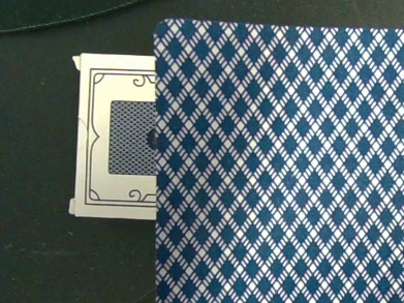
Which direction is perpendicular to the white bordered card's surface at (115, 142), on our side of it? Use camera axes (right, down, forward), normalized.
[-0.32, -0.01, -0.95]

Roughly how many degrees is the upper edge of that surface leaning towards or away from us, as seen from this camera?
2 degrees away

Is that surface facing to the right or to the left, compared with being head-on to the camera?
left

